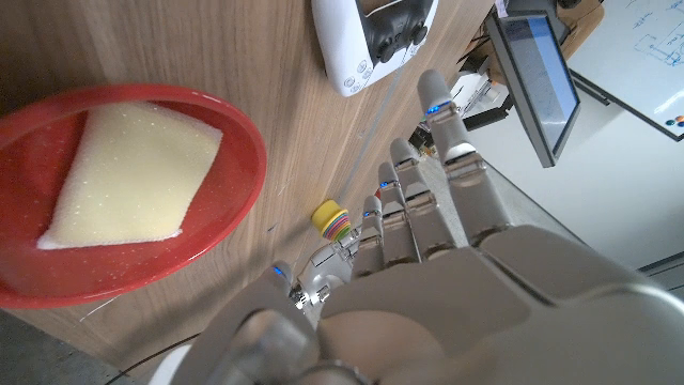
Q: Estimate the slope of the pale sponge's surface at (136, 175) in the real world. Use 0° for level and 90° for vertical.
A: 11 deg
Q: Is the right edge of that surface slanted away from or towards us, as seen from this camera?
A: away
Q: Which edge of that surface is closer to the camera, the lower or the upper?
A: upper
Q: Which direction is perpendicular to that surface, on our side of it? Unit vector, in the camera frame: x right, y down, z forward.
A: (0.69, 0.57, -0.46)
